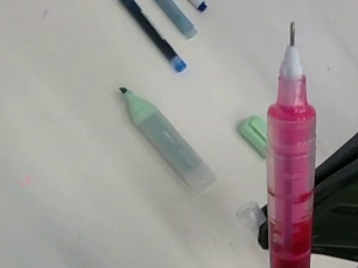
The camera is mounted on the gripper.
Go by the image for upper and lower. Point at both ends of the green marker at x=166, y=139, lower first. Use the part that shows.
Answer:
x=207, y=186 and x=121, y=88
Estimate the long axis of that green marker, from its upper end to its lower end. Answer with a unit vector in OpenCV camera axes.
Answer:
[0.64, 0.75, -0.17]
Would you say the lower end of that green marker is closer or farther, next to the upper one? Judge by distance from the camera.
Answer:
Closer
